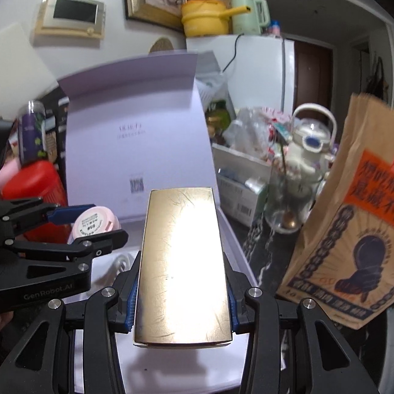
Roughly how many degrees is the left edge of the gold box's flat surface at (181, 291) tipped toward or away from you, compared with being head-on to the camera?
away by 4°
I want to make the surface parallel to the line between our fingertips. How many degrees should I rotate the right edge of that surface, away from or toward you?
turn it away from me by 4°
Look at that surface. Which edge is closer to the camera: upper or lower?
lower
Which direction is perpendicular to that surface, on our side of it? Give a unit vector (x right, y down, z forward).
[-0.01, -0.71, -0.70]
